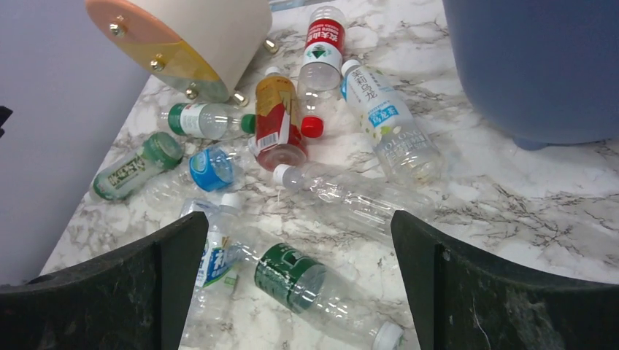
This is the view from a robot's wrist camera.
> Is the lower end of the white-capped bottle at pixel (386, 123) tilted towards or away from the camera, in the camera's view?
towards the camera
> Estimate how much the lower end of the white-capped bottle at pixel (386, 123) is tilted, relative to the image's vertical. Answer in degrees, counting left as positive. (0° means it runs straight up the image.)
-33
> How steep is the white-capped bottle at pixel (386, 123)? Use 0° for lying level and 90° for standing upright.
1°
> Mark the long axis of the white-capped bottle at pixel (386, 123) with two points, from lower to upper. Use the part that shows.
(426, 185) and (346, 61)
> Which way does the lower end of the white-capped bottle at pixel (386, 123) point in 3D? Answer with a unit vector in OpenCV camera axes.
[0.31, 0.78, -0.55]
